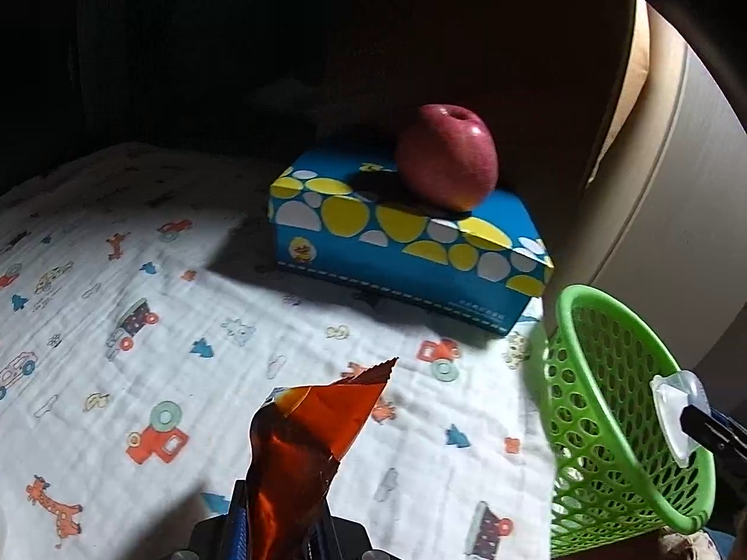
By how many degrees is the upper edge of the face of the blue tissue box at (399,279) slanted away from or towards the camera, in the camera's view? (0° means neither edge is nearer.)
40° towards
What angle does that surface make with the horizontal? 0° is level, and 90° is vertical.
83°
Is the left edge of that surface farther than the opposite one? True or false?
true
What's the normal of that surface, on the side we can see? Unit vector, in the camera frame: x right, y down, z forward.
(-0.17, 0.65, -0.74)
